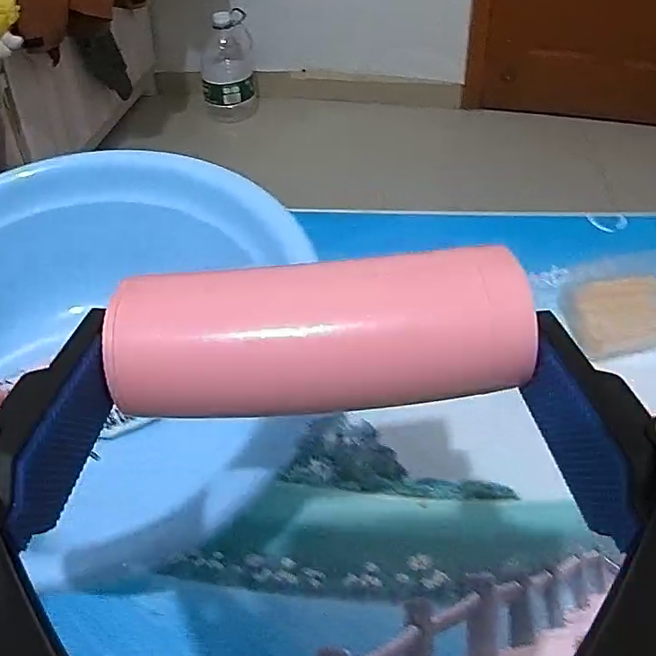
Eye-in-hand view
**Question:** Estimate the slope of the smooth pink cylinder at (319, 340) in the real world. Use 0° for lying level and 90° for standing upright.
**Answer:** 2 degrees

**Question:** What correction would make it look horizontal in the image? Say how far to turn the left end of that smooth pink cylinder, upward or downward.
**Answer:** turn it 5 degrees up

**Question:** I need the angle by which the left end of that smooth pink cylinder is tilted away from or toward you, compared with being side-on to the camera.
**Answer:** 0 degrees

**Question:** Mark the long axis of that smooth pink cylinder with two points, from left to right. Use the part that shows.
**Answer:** (102, 348) and (535, 313)

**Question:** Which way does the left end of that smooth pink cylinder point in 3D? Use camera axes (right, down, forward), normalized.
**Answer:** [-1.00, 0.09, -0.01]

